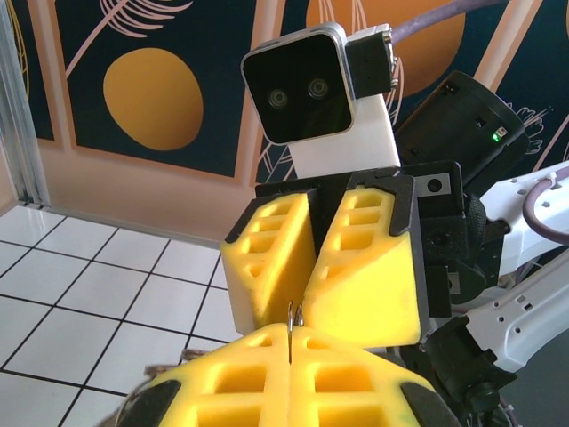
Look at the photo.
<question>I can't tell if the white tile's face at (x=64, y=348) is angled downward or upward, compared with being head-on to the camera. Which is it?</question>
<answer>upward</answer>
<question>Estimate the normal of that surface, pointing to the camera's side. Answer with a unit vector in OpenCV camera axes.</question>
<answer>(0.20, -0.81, -0.55)</answer>
